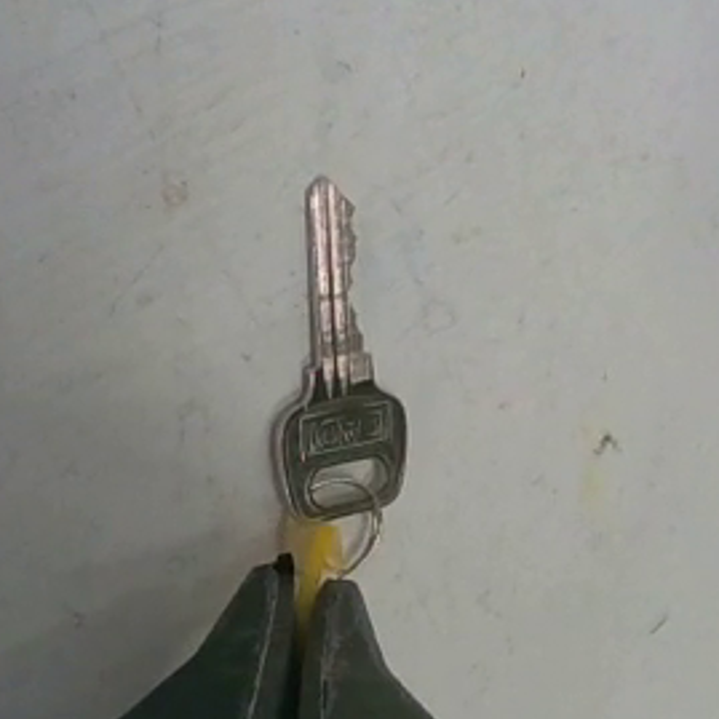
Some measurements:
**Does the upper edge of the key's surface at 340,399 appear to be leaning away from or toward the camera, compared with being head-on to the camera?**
Toward the camera.

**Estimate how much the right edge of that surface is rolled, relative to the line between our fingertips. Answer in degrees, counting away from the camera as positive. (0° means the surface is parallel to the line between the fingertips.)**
36

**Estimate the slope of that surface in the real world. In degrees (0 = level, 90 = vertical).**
2 deg.

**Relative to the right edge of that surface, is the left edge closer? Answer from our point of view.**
Yes.

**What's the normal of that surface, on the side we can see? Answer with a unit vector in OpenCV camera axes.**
x=0.59, y=0.11, z=-0.80

